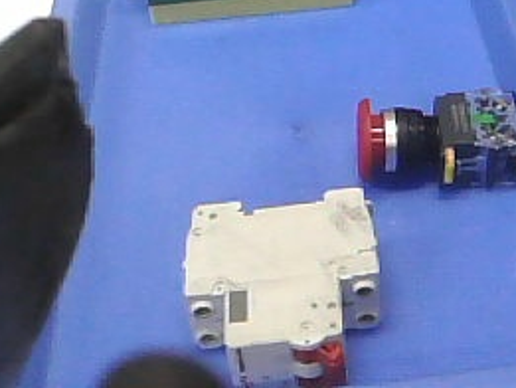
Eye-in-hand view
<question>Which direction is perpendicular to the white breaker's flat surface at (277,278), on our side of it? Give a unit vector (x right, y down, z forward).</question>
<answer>x=-0.11, y=-0.63, z=-0.77</answer>
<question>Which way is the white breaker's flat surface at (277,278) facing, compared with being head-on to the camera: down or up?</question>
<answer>up</answer>
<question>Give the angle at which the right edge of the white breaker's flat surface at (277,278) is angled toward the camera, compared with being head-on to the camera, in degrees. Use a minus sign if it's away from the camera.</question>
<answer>7</answer>
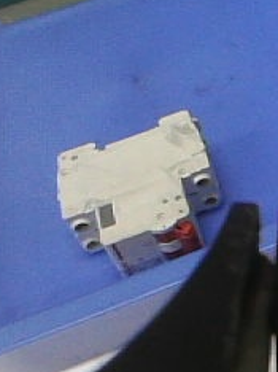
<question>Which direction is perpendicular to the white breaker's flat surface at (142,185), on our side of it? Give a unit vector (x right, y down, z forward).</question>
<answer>x=-0.28, y=-0.55, z=-0.79</answer>
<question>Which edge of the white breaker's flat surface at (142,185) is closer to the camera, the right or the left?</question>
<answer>right</answer>
